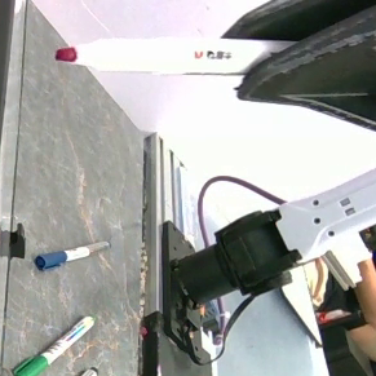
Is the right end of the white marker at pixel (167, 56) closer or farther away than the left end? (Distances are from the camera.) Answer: Farther away
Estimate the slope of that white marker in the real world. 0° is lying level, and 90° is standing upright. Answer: 29°
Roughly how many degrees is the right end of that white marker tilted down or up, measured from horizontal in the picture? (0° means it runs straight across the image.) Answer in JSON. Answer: {"direction": "none", "degrees": 0}
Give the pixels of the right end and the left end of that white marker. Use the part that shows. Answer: (290, 57) and (56, 55)
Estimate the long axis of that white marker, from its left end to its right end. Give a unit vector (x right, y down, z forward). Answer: (0.76, -0.05, 0.65)
